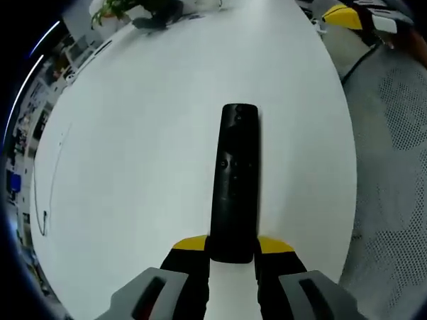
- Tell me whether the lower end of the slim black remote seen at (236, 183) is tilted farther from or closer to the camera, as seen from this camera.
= closer
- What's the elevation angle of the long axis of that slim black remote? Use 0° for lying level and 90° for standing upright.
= 1 degree
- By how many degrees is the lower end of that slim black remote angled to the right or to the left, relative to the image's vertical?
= left by 4 degrees
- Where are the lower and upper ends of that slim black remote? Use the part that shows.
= (231, 263) and (241, 103)
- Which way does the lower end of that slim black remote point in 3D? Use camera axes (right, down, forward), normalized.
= (-0.11, 0.96, -0.28)
